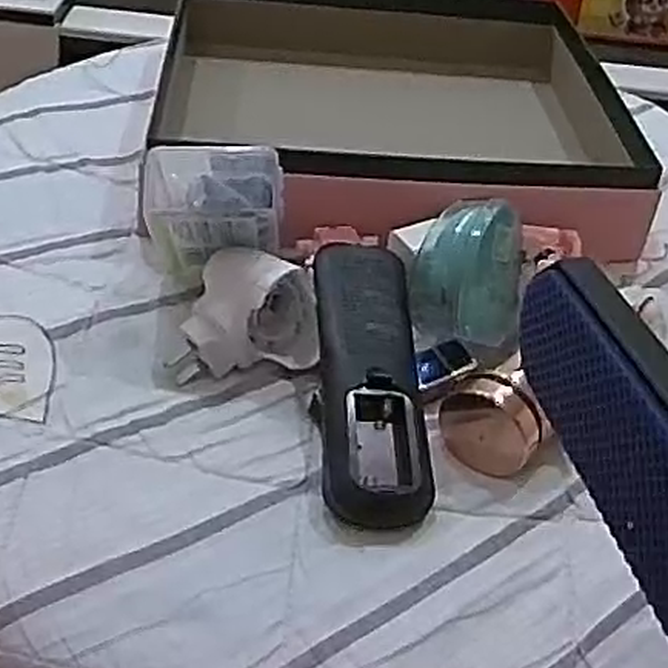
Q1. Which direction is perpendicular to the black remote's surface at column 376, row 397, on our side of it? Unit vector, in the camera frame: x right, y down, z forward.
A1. [0.19, -0.64, -0.75]

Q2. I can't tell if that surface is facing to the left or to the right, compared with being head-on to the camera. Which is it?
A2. Right

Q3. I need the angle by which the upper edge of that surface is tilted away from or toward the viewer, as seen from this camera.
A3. 37 degrees away

